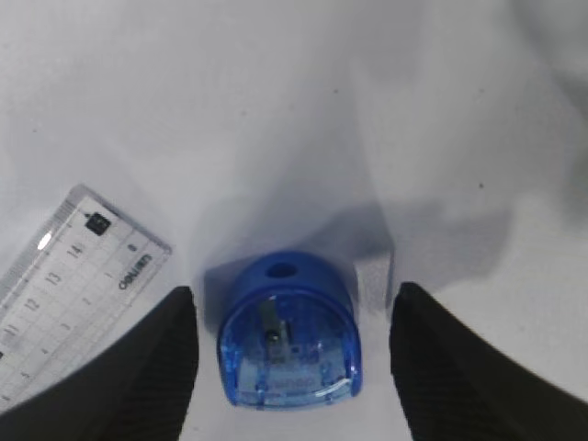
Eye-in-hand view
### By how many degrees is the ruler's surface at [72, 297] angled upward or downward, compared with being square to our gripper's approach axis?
5° up.

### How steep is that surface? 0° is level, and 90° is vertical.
0°.

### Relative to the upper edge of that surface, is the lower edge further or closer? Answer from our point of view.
Further.

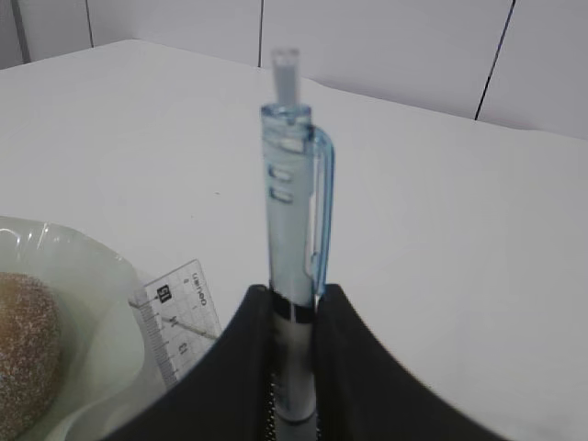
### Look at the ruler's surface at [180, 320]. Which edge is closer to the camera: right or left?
Left.

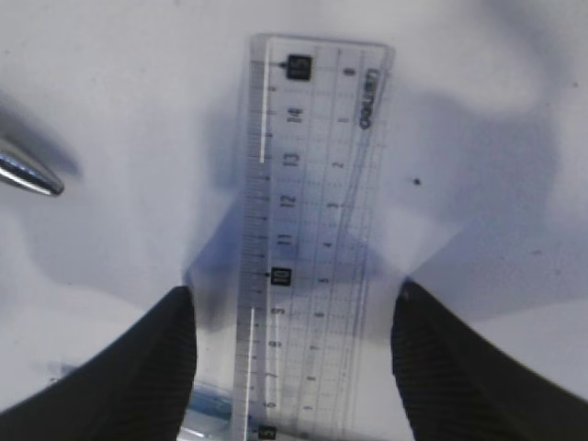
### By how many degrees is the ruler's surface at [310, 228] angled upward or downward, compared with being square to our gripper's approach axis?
1° down.

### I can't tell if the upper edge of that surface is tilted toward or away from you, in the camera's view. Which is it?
Toward.

